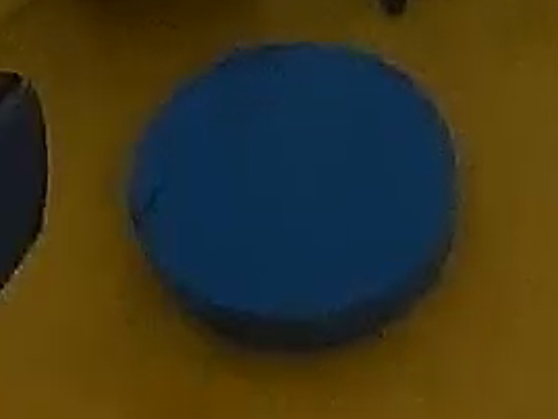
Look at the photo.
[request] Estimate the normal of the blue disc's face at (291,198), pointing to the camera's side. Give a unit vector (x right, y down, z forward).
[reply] [-0.12, -0.42, -0.90]
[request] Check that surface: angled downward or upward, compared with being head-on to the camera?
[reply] up
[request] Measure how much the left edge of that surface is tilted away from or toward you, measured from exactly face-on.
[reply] 7 deg away
